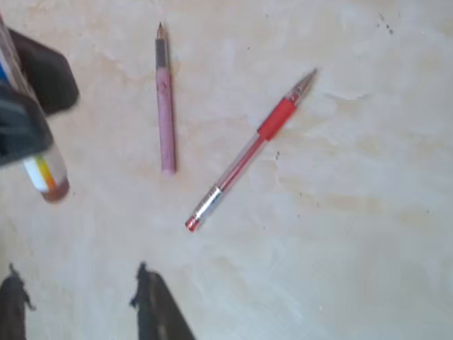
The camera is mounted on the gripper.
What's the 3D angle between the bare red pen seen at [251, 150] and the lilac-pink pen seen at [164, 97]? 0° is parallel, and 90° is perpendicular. 51°
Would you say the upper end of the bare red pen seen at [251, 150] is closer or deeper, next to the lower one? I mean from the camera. Closer
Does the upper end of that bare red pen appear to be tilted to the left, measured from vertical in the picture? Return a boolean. False
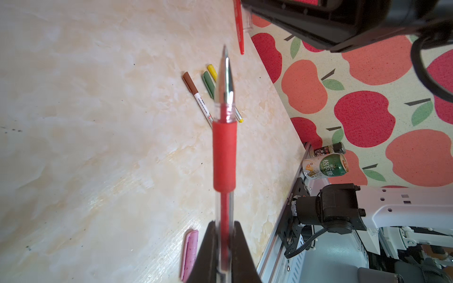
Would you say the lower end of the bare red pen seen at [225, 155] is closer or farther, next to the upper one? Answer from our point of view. Farther
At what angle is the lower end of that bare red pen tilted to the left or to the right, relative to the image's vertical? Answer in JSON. {"direction": "none", "degrees": 0}
